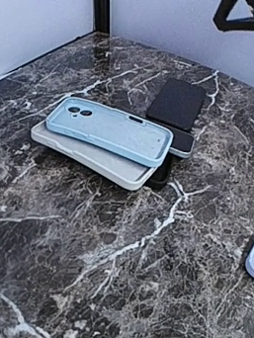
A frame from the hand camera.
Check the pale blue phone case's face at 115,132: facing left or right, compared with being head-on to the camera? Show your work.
Normal (right, down, forward): (0.15, -0.77, -0.62)
Result: right
